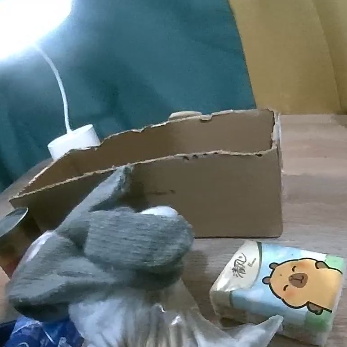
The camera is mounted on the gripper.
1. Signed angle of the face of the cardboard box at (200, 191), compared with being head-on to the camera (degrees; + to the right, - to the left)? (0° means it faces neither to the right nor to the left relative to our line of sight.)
-15
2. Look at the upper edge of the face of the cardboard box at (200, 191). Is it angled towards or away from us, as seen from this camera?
Towards.
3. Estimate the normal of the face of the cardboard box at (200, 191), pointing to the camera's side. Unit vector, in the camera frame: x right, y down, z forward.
(-0.28, 0.51, -0.81)
